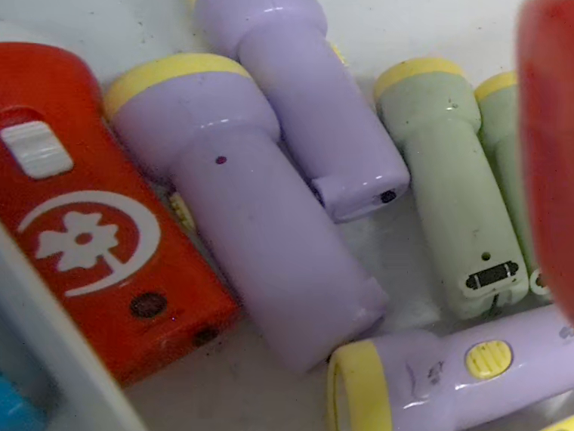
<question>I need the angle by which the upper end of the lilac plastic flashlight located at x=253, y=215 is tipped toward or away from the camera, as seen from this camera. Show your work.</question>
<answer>Ends: upper x=150, y=62; lower x=342, y=346
Axis, lower to upper (right, down, forward): [-0.47, -0.80, 0.36]
Result: Away by 24 deg.</answer>
